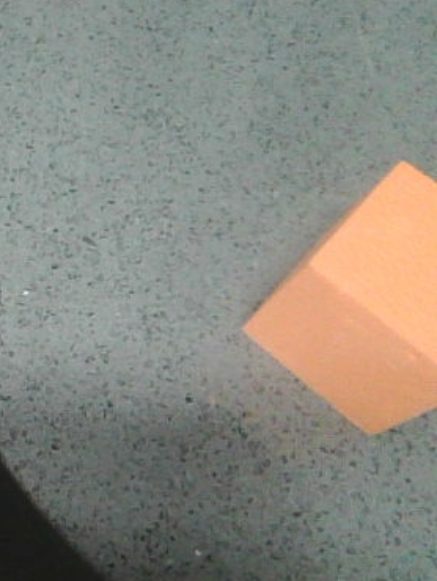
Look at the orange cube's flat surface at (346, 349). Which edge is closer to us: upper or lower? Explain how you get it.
Normal (right, down, forward): (-0.57, 0.64, -0.51)
Result: the upper edge
